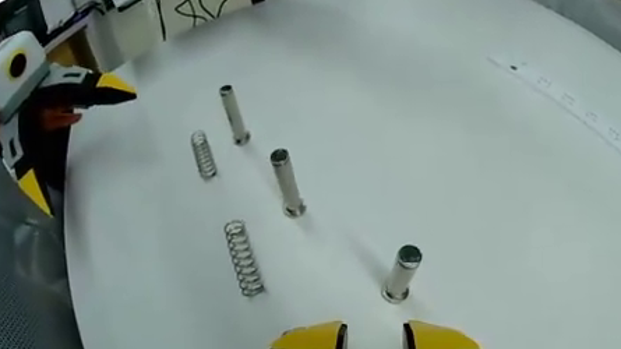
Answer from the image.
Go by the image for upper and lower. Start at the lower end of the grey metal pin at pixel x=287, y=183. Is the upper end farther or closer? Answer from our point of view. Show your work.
Ends: upper x=277, y=149; lower x=297, y=216
Axis, lower to upper (right, down, forward): [-0.13, -0.66, -0.74]
Result: Closer
